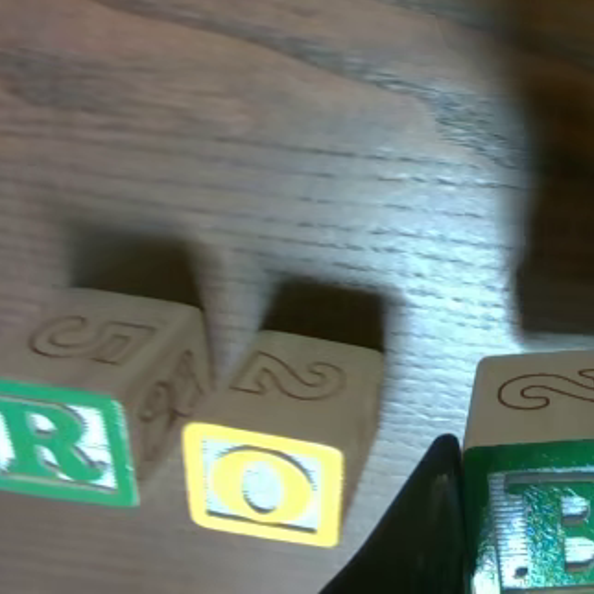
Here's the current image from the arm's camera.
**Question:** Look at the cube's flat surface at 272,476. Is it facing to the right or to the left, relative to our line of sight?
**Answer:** left

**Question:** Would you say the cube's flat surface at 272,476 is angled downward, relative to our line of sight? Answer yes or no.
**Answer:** yes

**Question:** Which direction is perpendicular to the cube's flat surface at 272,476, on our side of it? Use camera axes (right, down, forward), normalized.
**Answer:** x=-0.34, y=0.49, z=-0.80

